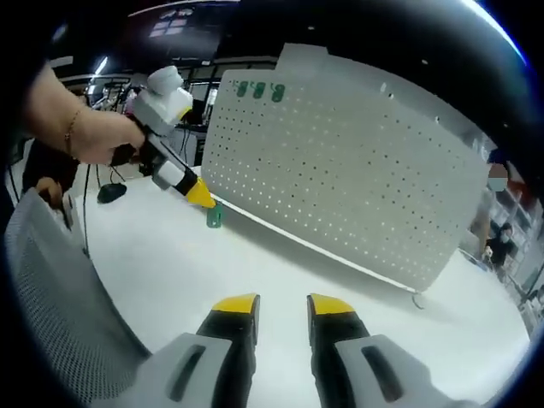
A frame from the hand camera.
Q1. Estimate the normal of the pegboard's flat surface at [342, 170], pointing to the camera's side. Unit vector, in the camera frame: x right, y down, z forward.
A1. [-0.44, 0.26, -0.86]

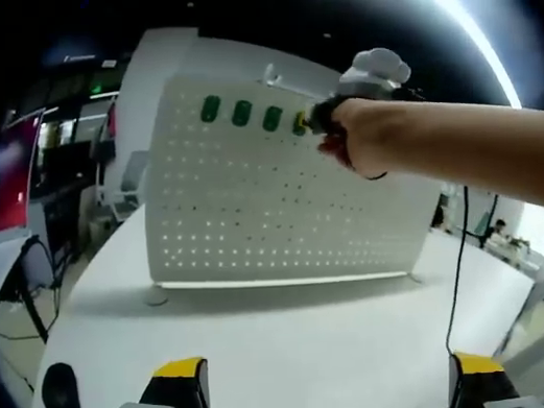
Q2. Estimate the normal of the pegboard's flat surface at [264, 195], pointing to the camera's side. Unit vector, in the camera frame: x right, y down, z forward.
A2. [0.27, 0.23, -0.93]

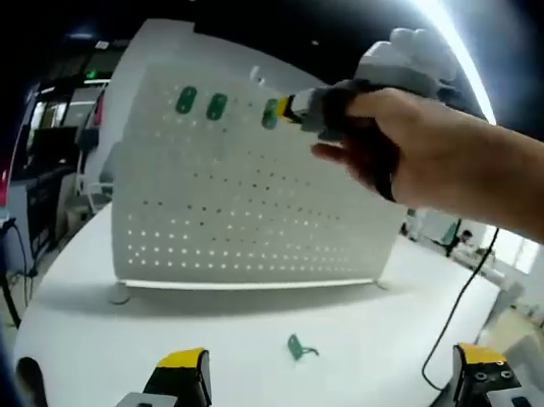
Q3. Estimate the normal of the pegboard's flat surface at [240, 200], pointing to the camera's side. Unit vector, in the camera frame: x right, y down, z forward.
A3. [0.37, 0.24, -0.90]

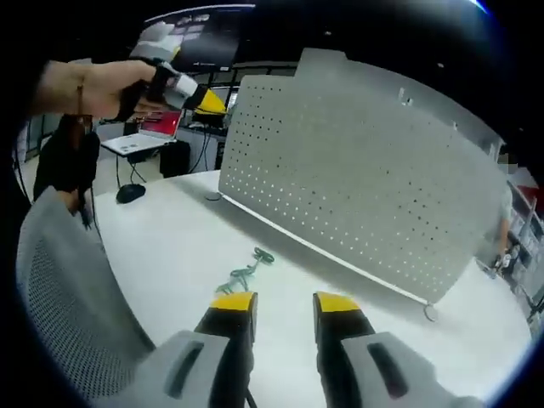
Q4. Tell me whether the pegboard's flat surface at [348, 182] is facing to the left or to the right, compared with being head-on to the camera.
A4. Left.

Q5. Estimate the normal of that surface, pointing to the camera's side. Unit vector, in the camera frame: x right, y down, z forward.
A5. [-0.55, 0.23, -0.81]

